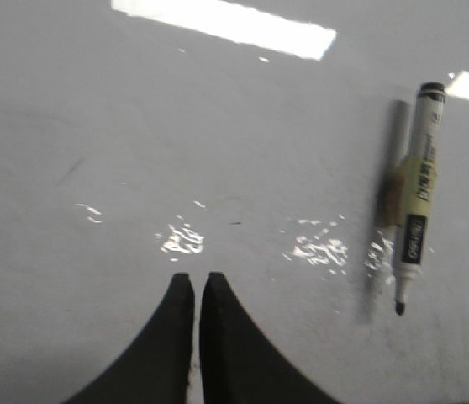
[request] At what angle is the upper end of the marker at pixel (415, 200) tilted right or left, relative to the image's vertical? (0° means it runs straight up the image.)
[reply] 7 degrees right
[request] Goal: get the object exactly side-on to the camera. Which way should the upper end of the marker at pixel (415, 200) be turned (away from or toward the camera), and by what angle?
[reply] Turn it 7 degrees toward the camera
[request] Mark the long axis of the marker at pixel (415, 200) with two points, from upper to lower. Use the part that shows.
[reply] (430, 82) and (401, 315)
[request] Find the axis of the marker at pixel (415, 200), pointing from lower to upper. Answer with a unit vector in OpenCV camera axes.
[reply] [0.16, -0.99, 0.05]
